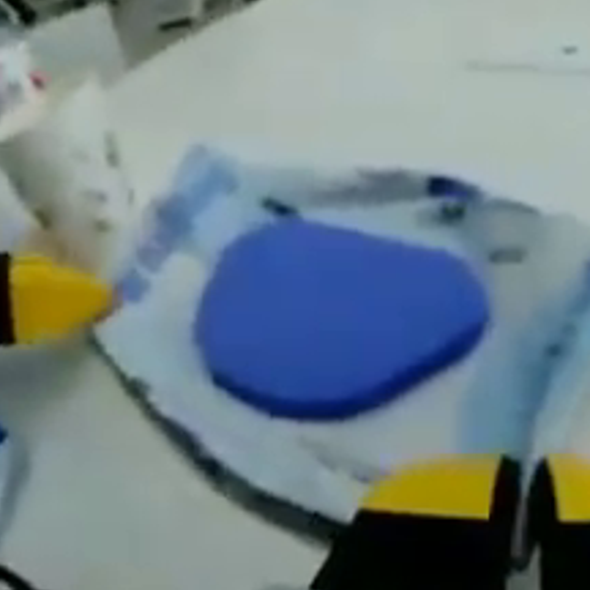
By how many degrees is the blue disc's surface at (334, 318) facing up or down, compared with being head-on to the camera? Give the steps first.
Normal (right, down, forward): (-0.36, -0.71, -0.61)
Result: 46° up
